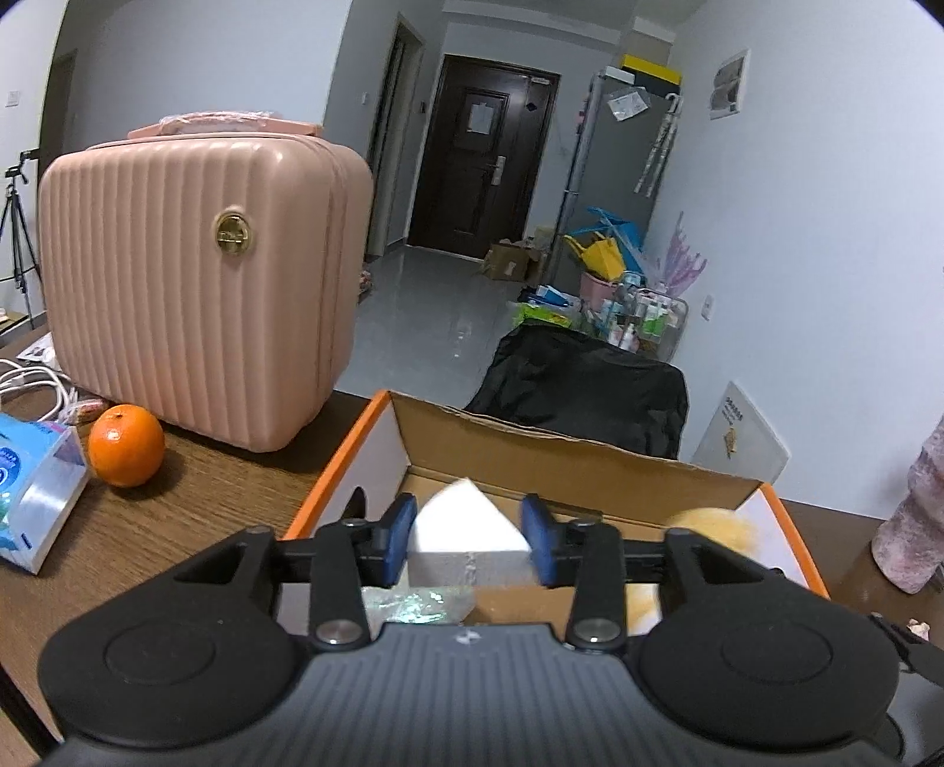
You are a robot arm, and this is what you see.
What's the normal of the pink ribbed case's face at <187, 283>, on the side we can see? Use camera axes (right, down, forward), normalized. x=-0.09, y=0.45, z=-0.89
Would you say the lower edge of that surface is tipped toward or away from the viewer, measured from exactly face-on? away from the viewer
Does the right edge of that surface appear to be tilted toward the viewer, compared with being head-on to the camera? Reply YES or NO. YES
